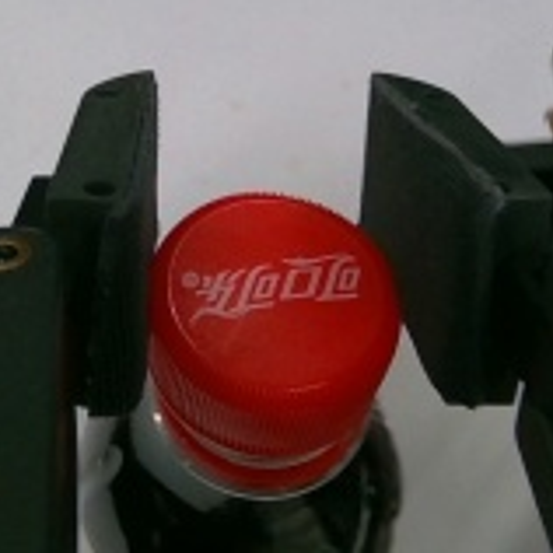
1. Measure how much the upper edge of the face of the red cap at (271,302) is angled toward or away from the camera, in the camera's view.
away by 32 degrees
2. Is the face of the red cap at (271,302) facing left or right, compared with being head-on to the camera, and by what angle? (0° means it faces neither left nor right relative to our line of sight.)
right by 6 degrees
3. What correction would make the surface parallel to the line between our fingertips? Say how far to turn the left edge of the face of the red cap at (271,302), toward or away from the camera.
turn it away from the camera by 2 degrees
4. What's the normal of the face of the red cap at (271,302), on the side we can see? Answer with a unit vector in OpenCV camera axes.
(0.10, -0.56, -0.82)
